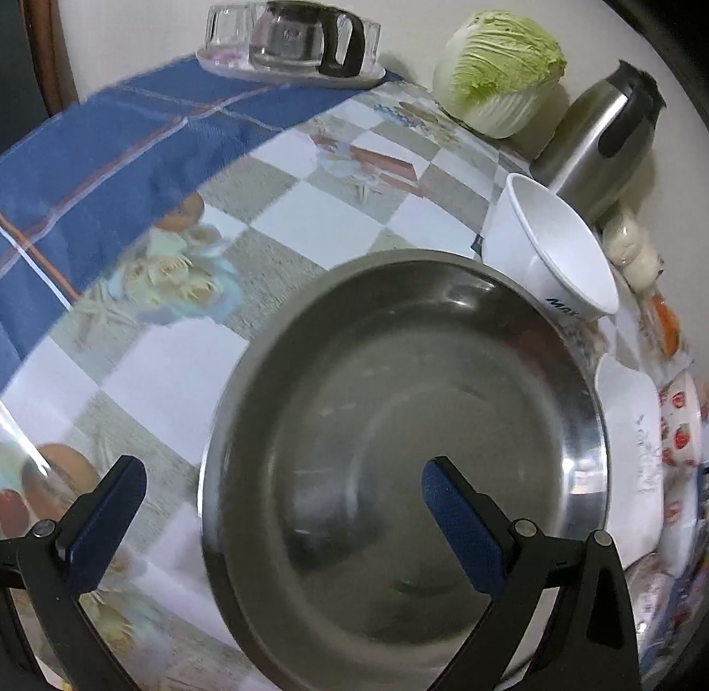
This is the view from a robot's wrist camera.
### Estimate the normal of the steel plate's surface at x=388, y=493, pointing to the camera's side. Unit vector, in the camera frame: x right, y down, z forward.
(0.31, -0.40, -0.86)

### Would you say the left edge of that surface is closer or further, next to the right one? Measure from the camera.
Closer.

